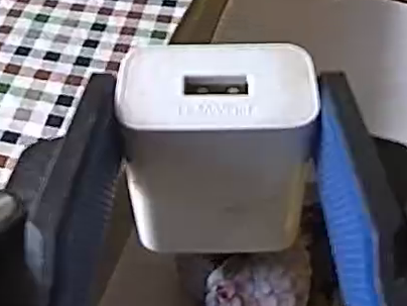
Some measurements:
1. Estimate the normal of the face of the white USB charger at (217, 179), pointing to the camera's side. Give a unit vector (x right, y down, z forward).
[-0.01, 0.81, -0.59]
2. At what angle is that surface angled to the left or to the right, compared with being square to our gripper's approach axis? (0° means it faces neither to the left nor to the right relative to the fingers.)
0°.
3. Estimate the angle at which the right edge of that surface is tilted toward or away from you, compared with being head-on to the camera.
1° away from me.
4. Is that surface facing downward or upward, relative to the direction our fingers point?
Downward.
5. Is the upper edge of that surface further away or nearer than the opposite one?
Nearer.
